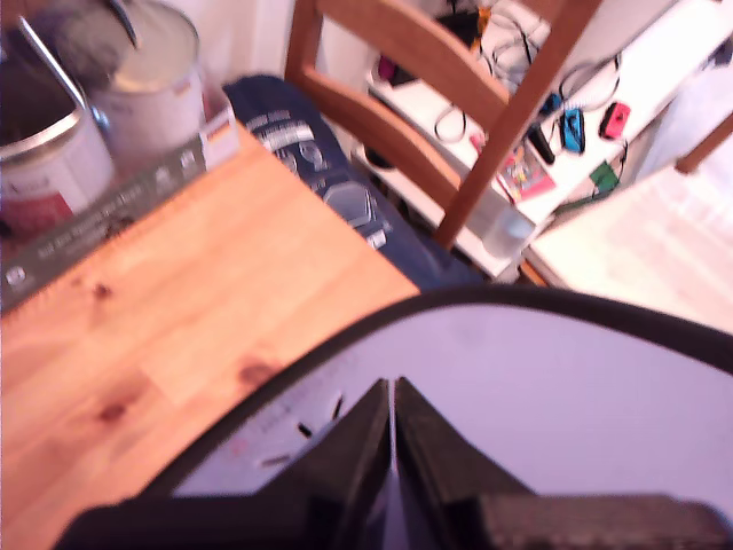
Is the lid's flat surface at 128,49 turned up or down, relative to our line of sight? up
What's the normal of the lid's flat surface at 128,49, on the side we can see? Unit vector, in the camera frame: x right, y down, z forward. x=0.18, y=-0.42, z=-0.89
